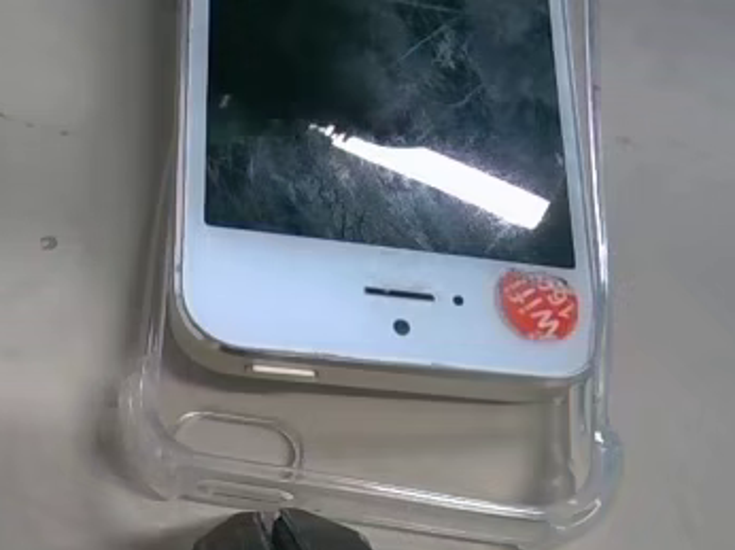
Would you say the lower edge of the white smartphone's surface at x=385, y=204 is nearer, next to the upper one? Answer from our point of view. Yes.
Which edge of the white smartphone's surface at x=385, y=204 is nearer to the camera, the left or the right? Left.
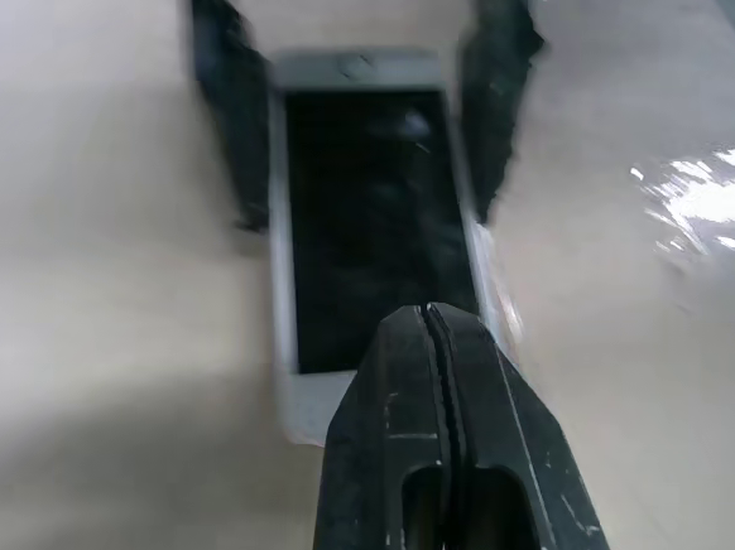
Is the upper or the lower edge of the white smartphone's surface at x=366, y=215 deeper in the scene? Upper.
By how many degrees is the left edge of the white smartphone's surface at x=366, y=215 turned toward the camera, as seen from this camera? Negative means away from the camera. 5
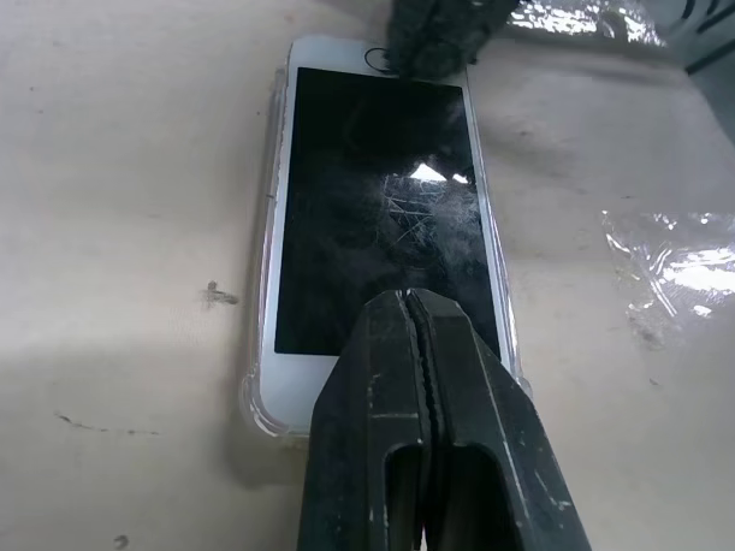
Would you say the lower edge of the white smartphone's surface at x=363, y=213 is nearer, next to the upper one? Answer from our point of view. Yes.
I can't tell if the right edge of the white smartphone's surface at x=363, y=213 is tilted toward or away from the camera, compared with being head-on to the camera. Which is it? Away.
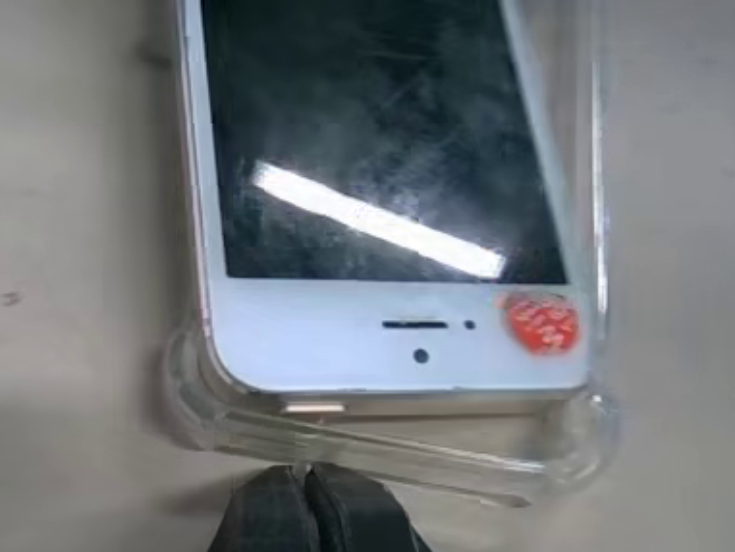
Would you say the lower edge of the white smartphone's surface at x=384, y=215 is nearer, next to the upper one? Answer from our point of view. Yes.
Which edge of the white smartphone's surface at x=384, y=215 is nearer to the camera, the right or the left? Left.
